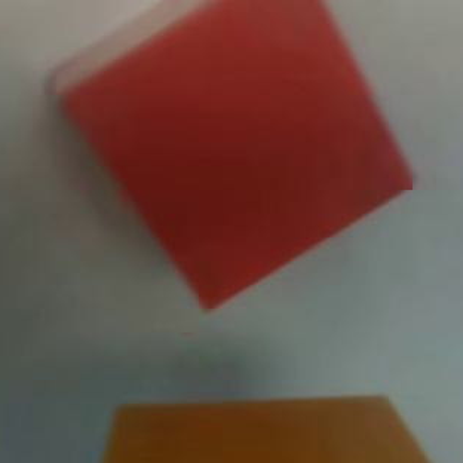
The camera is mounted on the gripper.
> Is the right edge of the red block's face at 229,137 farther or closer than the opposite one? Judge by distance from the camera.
farther
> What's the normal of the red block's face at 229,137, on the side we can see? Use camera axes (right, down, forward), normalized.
x=0.19, y=0.23, z=-0.95
